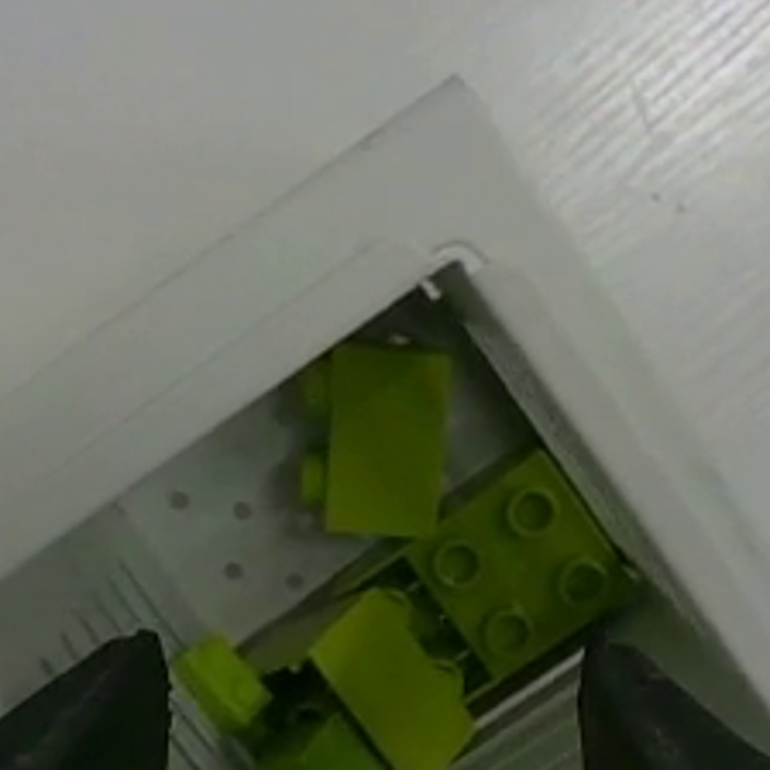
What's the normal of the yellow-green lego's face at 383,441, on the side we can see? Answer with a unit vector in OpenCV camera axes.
(0.07, 0.04, -1.00)

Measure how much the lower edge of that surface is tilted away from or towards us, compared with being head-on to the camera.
5 deg away.

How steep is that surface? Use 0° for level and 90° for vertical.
4 deg.

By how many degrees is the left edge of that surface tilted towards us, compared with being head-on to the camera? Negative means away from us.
4

